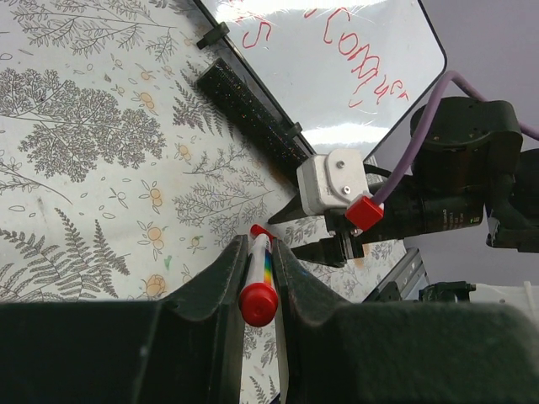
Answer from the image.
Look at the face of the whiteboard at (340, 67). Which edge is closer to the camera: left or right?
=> Left
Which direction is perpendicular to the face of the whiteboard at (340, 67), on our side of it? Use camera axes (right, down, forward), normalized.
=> x=0.42, y=0.14, z=-0.90
